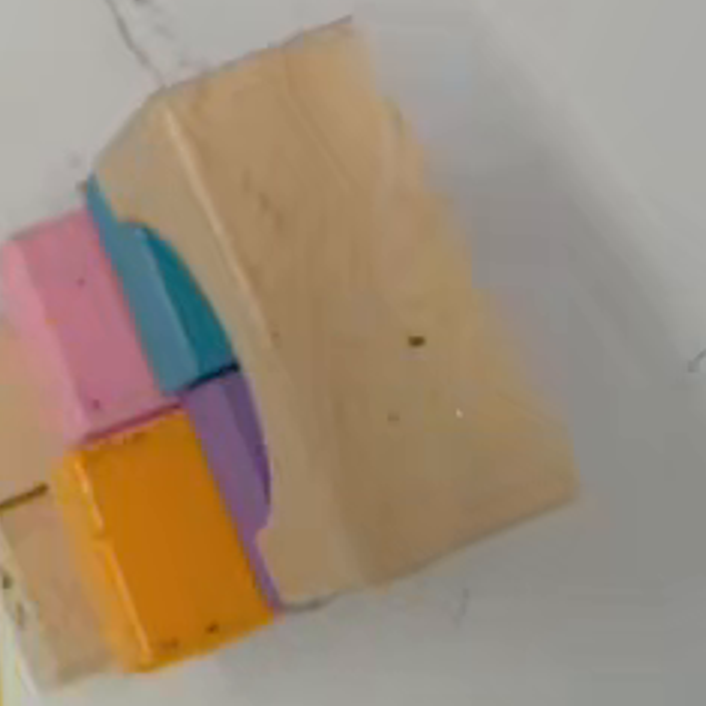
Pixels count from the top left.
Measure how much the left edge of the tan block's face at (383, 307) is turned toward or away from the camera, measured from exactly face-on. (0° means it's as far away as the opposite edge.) 31° toward
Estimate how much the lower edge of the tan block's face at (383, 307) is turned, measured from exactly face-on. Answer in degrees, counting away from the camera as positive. -11
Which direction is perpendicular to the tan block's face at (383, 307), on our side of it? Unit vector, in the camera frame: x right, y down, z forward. (0.50, -0.15, -0.85)
